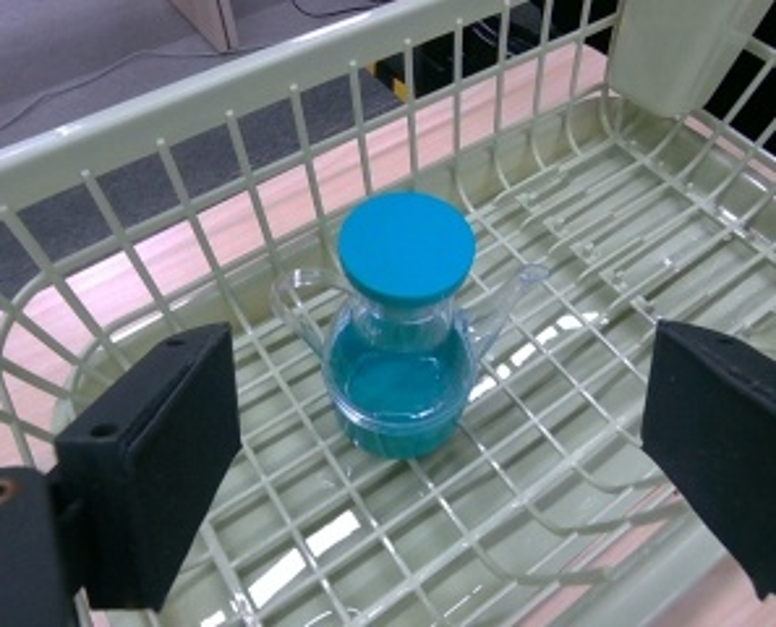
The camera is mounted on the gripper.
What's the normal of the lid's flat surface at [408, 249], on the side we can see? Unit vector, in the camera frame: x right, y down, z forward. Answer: (0.02, -0.55, -0.84)
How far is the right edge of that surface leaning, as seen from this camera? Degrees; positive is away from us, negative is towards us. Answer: 4
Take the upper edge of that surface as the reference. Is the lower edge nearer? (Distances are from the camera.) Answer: yes
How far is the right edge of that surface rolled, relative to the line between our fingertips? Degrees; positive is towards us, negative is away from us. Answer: -2
